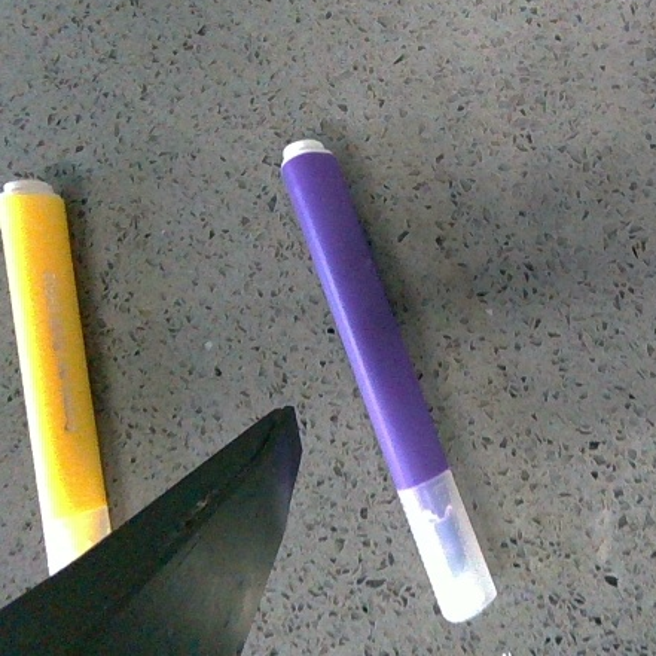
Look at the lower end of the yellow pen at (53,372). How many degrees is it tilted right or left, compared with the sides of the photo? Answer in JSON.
{"direction": "right", "degrees": 8}
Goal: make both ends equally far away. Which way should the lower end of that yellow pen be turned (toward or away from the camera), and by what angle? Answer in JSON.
{"turn": "away", "degrees": 7}
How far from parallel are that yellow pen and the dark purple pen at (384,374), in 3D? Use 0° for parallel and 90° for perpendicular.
9 deg
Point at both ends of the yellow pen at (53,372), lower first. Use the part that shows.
(80,565) and (26,180)
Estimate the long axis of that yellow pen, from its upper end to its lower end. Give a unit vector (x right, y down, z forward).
x=0.18, y=0.98, z=-0.12
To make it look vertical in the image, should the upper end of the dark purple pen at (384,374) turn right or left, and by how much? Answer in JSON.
{"turn": "right", "degrees": 21}
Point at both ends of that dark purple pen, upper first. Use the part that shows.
(296,141) and (476,615)
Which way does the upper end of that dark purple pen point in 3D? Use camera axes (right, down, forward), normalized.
x=-0.34, y=-0.93, z=0.14
